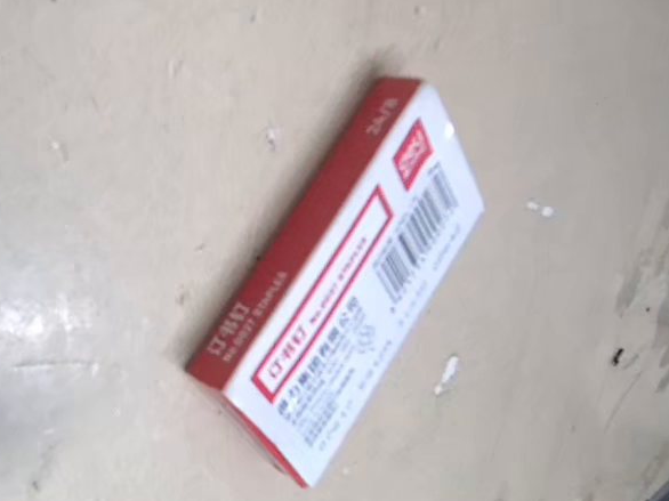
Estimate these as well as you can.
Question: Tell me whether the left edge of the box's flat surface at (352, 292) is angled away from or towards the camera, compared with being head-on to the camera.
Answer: towards

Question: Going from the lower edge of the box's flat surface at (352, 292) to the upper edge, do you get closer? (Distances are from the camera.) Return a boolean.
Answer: true

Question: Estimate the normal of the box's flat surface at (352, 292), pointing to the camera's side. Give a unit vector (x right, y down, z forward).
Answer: [0.79, 0.24, -0.57]

